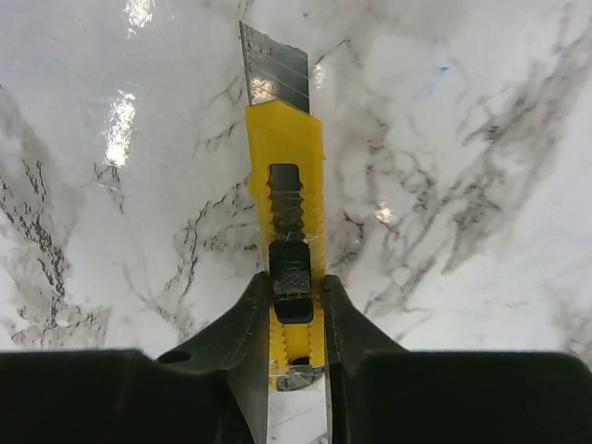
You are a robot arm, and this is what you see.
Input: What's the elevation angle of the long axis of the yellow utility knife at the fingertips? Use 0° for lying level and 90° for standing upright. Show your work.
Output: Ends: upper (275, 21); lower (302, 389)
Axis, lower to upper (right, down, forward): [-0.06, -0.89, -0.46]
Up: [0.07, 0.48, -0.88]
Result: 1°
